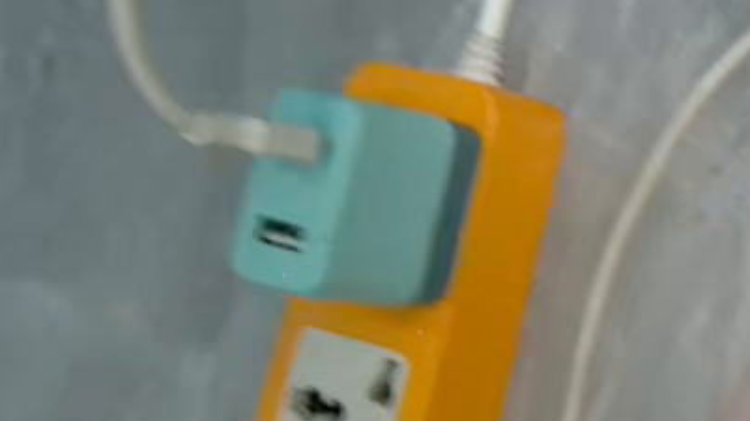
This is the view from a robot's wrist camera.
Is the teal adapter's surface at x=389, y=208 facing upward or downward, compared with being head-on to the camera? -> down
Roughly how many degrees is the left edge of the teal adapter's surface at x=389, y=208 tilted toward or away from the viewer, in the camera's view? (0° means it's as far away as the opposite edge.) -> 47° toward
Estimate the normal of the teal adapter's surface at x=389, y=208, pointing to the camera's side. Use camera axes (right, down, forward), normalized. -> (0.71, 0.20, -0.67)
